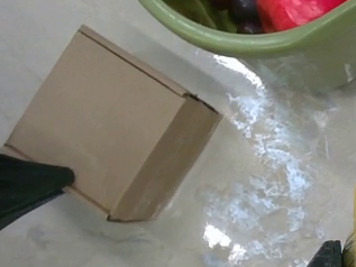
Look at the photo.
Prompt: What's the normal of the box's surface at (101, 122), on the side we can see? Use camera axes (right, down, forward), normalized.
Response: [-0.45, -0.15, -0.88]

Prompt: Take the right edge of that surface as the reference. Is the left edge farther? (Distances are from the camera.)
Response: yes

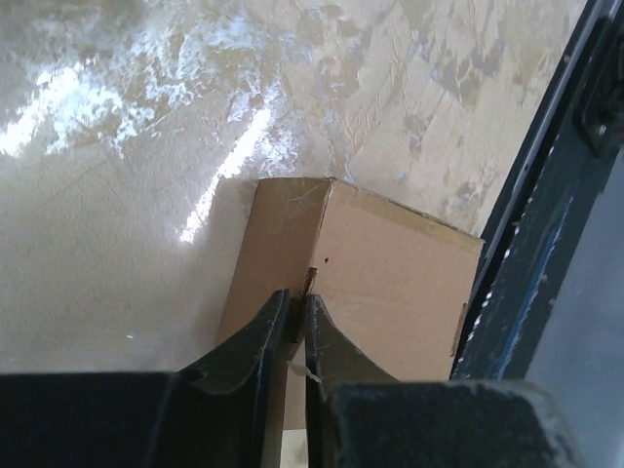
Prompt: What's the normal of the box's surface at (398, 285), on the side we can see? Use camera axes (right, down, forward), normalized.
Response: [0.50, 0.10, -0.86]

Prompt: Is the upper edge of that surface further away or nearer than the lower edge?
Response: nearer

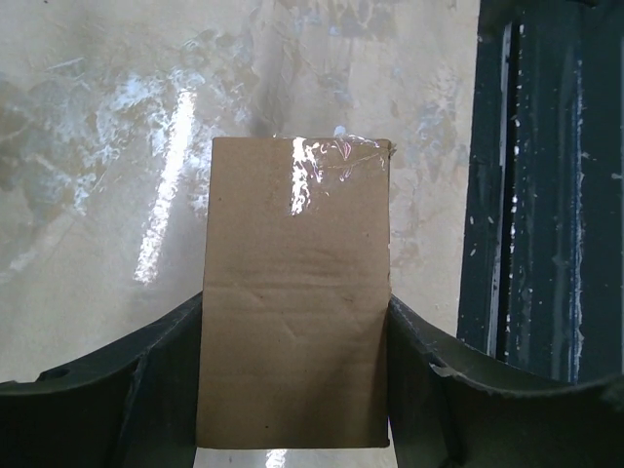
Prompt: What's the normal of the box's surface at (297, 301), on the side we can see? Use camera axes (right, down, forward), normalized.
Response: [0.08, -0.14, -0.99]

